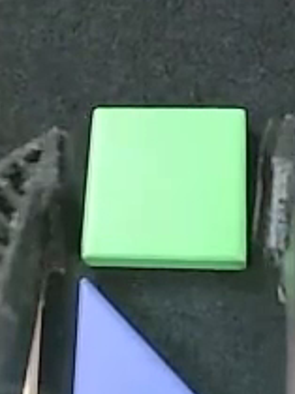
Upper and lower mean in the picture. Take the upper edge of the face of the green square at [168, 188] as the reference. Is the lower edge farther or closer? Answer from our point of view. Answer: closer
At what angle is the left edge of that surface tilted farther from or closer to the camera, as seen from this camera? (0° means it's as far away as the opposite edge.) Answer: 1° farther from the camera
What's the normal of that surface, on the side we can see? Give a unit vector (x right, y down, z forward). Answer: [-0.04, -0.23, -0.97]
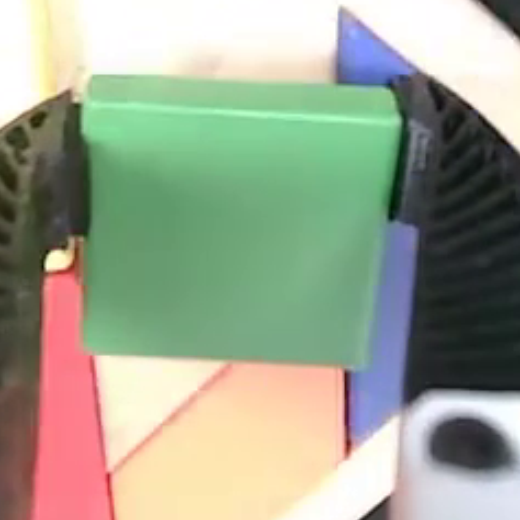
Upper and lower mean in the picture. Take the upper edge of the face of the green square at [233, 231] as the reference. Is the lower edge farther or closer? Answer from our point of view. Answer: farther
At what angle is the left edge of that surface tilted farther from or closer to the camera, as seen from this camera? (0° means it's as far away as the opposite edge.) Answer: 2° farther from the camera
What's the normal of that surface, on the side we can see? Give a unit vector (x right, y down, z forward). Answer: [0.00, 0.63, -0.78]
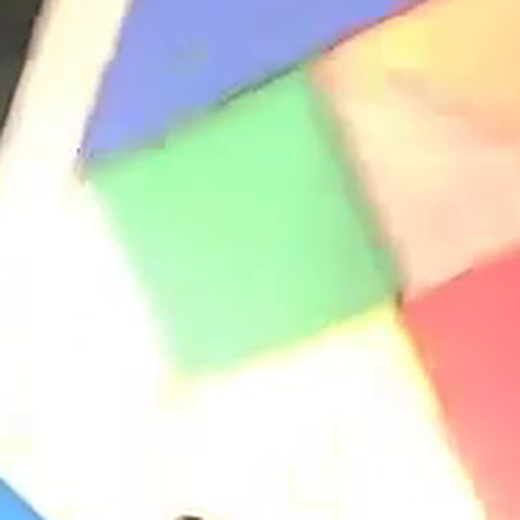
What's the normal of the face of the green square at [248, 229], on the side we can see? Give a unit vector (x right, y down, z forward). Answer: [0.09, 0.23, -0.97]
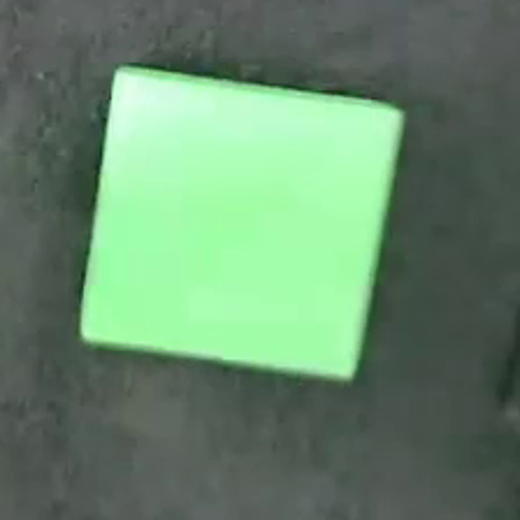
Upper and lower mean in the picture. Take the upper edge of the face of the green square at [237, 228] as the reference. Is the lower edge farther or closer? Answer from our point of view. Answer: farther
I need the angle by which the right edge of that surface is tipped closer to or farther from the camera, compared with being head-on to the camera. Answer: 7° farther from the camera
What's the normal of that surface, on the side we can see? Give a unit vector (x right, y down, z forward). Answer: [0.14, 0.26, -0.96]
